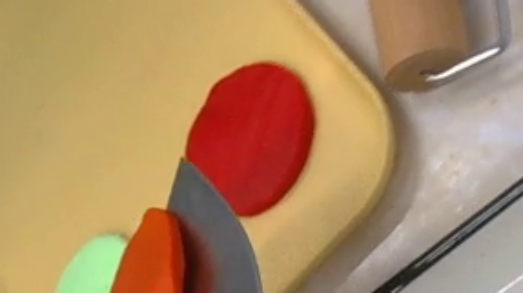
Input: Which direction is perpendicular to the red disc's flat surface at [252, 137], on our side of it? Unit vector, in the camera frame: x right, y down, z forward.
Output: x=-0.56, y=-0.26, z=-0.78
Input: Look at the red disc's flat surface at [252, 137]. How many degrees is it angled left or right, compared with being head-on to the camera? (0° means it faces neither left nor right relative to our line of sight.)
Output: 36 degrees left
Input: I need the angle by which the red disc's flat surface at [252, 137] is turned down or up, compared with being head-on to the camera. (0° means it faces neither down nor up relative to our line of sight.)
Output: 19 degrees up
